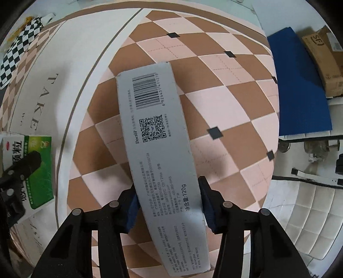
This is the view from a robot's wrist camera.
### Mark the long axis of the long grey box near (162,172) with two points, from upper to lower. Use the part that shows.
(140,65) and (190,276)

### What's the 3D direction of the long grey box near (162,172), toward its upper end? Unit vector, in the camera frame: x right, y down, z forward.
[-0.22, -0.97, 0.09]

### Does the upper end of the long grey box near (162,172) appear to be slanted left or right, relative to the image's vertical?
Left.

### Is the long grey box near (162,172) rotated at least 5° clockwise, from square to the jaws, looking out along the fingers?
No.

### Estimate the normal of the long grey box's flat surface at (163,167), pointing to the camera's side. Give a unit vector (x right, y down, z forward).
[0.03, -0.10, -0.99]

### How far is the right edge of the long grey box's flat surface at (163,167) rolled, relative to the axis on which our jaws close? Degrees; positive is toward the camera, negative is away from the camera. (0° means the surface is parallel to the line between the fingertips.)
-1

